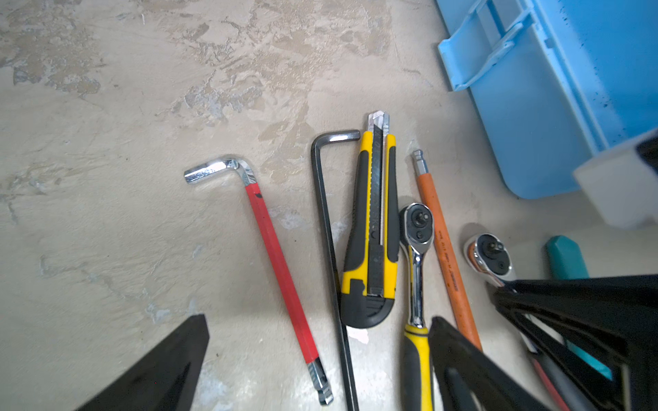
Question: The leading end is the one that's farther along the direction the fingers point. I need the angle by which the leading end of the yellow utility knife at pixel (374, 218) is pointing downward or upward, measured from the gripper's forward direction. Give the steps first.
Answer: Ends: upper (381, 111); lower (366, 330)
Axis, lower to upper (right, down, forward): (0.13, -0.96, 0.27)
Fingers: (-0.06, -0.47, 0.88)
Result: Up by 47°.

